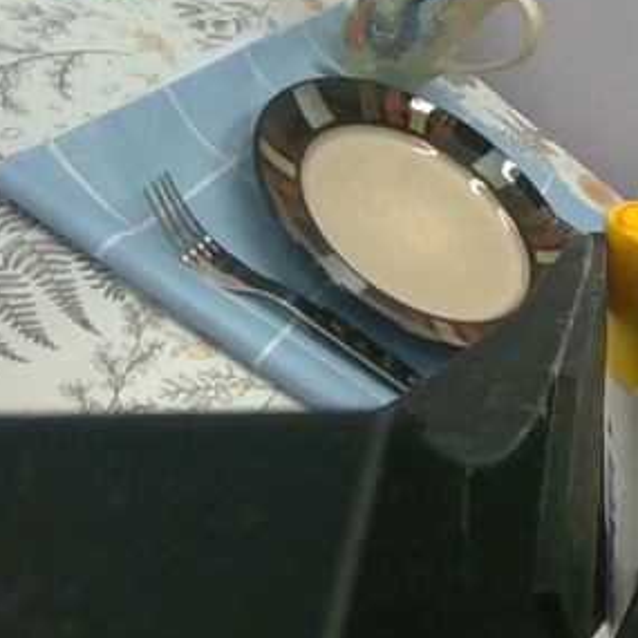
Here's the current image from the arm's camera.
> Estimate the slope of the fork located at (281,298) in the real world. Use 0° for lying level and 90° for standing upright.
1°
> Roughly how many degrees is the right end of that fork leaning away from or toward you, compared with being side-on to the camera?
toward me by 4°
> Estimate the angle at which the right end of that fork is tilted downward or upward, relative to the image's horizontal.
downward by 32°
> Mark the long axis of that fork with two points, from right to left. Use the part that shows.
(419,384) and (132,204)
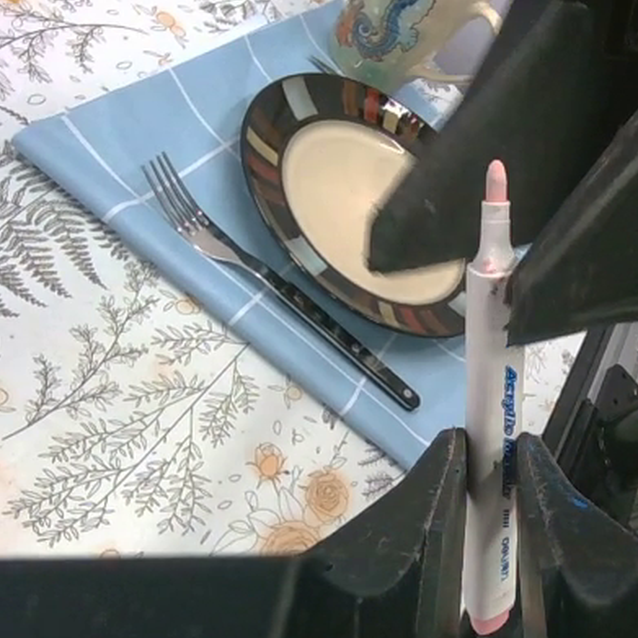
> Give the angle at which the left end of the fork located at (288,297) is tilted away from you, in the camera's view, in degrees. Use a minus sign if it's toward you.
0
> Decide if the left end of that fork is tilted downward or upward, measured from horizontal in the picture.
upward
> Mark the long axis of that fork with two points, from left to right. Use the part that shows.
(135,175) and (420,402)
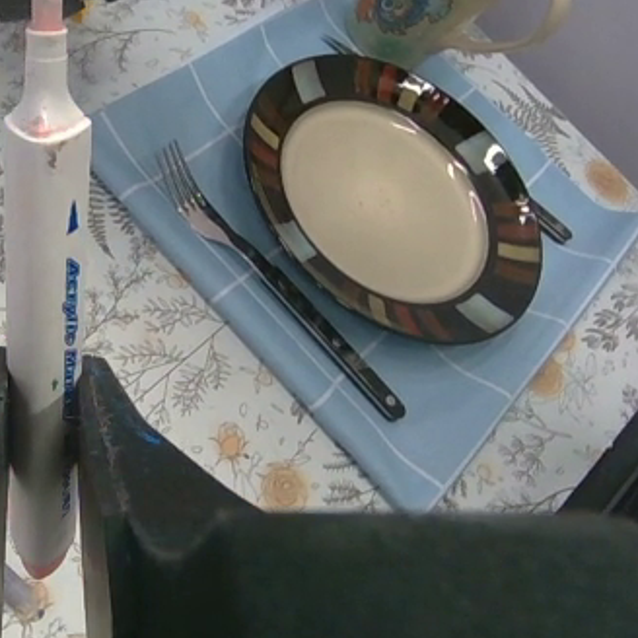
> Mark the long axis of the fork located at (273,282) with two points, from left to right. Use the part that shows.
(151,161) and (405,414)
